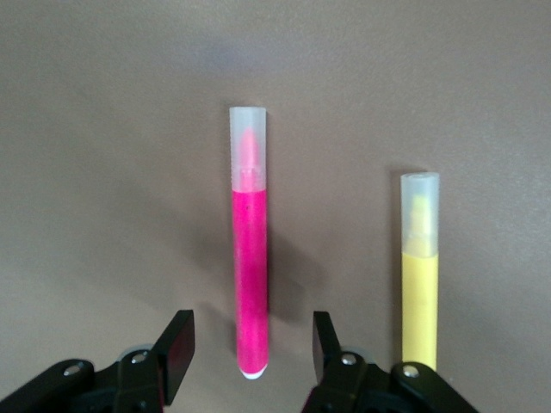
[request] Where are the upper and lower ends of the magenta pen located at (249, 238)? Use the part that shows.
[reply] (246, 107) and (252, 379)
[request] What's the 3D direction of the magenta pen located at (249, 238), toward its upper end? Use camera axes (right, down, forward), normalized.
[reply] (0.00, -0.98, -0.21)
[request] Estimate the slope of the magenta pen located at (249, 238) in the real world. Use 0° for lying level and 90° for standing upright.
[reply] 2 degrees.
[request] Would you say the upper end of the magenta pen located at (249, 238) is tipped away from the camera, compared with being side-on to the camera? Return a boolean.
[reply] False
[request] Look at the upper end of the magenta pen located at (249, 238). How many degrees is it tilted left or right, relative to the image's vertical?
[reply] 1 degree left.
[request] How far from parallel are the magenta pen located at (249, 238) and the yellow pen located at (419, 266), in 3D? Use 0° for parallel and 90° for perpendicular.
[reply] 6 degrees.
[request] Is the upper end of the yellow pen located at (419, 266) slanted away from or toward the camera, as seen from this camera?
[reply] Toward the camera.
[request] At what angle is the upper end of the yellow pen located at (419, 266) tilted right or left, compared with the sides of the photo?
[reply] 0 degrees.
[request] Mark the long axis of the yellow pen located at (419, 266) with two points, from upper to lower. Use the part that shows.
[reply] (419, 172) and (420, 368)
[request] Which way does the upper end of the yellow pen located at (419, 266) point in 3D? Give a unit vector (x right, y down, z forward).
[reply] (-0.11, -0.97, -0.23)
